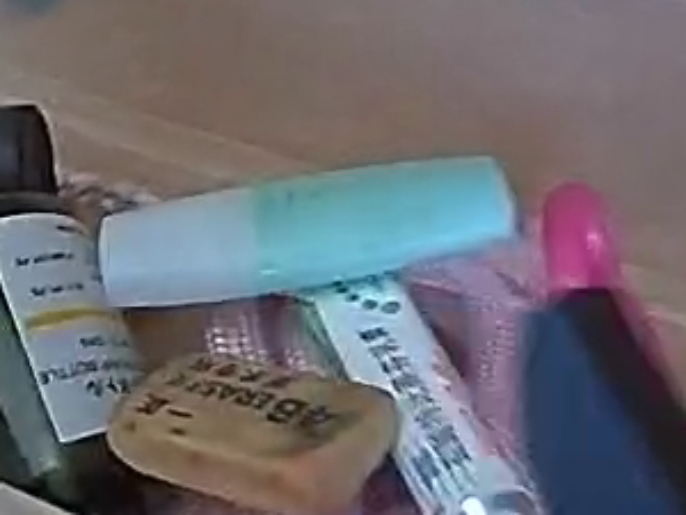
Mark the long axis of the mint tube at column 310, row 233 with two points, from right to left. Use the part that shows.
column 519, row 197 and column 100, row 265
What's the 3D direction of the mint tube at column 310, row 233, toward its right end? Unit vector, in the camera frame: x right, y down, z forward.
x=0.99, y=-0.16, z=0.02
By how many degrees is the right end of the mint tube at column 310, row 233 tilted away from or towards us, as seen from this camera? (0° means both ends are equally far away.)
0 deg
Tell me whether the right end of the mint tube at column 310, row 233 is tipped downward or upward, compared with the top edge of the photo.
up
